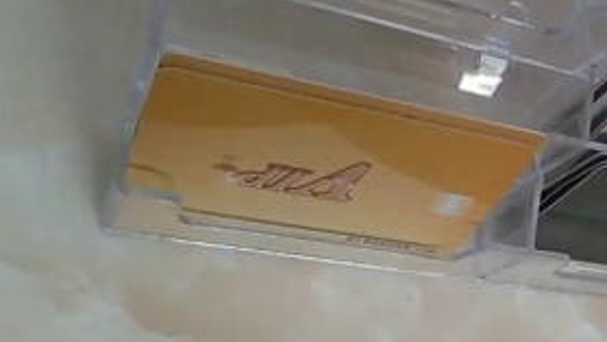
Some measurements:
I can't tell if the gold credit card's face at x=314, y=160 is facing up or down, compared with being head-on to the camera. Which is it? down
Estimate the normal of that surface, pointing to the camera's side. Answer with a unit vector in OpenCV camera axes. (0.02, 0.79, -0.61)
